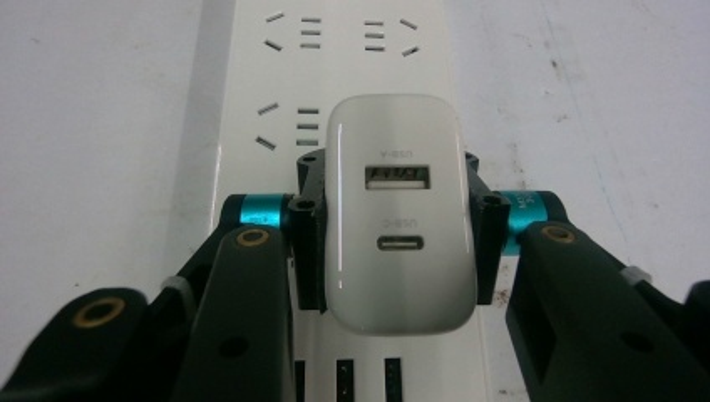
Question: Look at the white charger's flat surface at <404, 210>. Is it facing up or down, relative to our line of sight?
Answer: up

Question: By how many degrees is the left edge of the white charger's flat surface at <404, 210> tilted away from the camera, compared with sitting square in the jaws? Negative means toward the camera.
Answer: 3

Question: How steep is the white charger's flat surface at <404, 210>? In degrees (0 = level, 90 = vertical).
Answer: 8°

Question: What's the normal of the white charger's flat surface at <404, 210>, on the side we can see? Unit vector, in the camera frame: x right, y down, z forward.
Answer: x=-0.04, y=-0.25, z=-0.97

